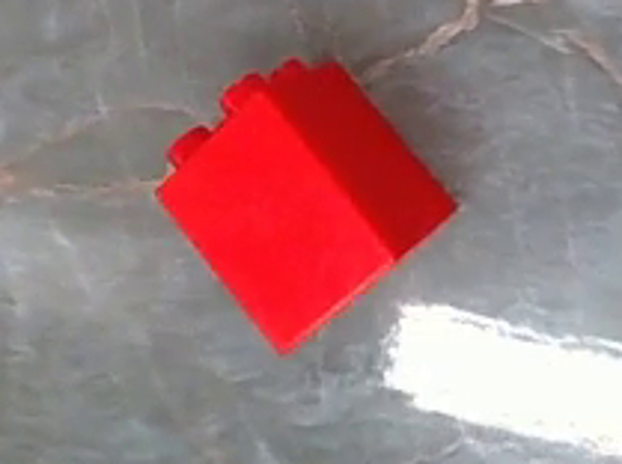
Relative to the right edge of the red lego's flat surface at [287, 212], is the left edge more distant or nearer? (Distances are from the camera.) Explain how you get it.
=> Normal (right, down, forward): [-0.43, 0.29, -0.85]
Result: More distant.
